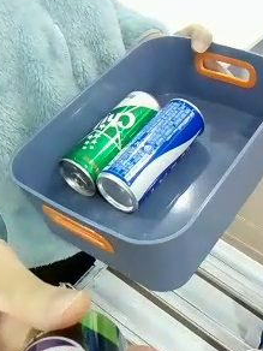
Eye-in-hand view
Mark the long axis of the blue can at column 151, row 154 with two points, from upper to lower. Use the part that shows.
column 195, row 106 and column 107, row 201

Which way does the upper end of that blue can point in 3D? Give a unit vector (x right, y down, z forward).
[0.61, -0.66, 0.44]

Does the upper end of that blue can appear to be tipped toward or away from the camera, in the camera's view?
Away.

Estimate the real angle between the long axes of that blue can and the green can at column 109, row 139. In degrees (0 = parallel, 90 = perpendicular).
2 degrees.

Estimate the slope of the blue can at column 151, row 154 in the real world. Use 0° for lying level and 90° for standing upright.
3 degrees.

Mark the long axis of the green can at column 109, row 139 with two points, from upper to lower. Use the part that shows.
column 151, row 95 and column 67, row 183

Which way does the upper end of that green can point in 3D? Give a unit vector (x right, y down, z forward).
[0.58, -0.67, 0.45]

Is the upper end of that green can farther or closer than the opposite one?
Farther.

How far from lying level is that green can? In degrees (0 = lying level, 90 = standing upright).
3 degrees.

